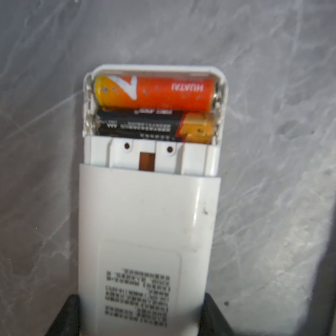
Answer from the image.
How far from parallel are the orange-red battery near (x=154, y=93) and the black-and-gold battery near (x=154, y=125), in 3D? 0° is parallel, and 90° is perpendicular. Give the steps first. Ends: right (x=216, y=96); left (x=94, y=91)
Axis, left to right (right, down, forward): x=0.99, y=0.09, z=-0.05
Other ends: right (x=215, y=128); left (x=95, y=122)
Other axis, left to right: x=0.99, y=0.09, z=-0.05
Result: 0 degrees.
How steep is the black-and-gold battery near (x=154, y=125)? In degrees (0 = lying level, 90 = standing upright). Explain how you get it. Ends: right (x=215, y=128); left (x=95, y=122)
Axis, left to right (right, down, forward): x=0.99, y=0.09, z=-0.05
Up: x=-0.05, y=0.08, z=-1.00
Result: 1 degree.
